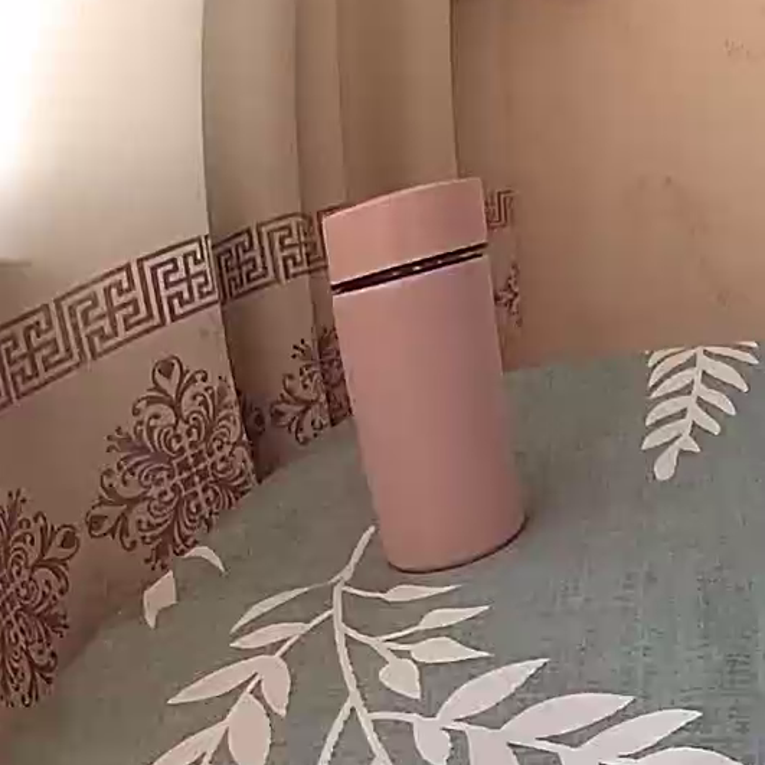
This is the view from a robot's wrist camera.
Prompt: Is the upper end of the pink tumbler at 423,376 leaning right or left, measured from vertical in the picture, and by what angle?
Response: 6 degrees left

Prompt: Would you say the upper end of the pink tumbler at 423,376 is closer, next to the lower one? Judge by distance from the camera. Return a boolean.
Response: True

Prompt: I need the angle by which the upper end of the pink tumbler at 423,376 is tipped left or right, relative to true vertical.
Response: 3 degrees right

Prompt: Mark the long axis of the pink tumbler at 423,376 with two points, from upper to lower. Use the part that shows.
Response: 410,188 and 450,565

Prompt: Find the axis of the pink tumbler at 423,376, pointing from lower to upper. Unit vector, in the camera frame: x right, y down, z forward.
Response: [-0.19, -0.96, -0.18]

